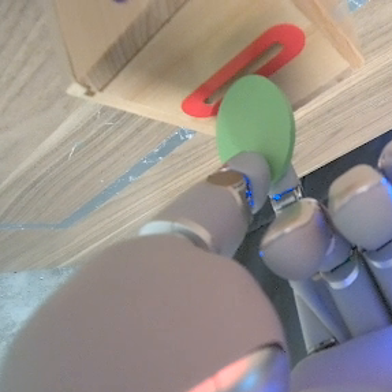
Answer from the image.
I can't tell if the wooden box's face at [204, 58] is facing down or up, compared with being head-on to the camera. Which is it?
down
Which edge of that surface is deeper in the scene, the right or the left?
the right edge
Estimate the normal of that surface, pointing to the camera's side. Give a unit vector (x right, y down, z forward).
(0.21, 0.92, -0.32)
